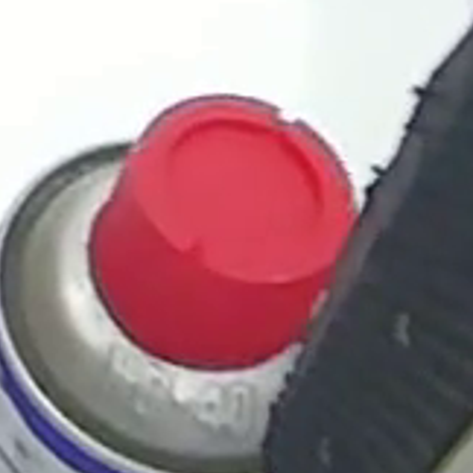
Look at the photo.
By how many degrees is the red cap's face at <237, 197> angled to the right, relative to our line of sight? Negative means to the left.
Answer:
15
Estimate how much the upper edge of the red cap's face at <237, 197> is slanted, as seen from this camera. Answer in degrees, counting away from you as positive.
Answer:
26
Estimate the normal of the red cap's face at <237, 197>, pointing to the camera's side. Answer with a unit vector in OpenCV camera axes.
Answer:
x=0.23, y=-0.40, z=-0.89
